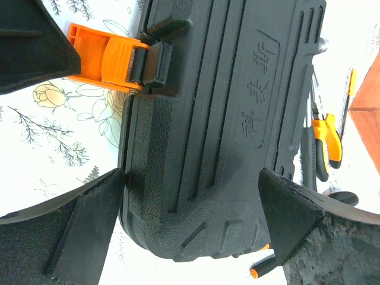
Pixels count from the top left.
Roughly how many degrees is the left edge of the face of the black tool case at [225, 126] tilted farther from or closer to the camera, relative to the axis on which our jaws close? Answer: 32 deg closer
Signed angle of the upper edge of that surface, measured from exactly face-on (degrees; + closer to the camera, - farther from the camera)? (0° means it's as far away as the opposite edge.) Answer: 4
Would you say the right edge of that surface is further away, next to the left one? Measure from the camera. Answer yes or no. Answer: Yes
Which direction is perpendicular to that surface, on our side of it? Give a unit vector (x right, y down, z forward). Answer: [0.52, 0.11, -0.85]
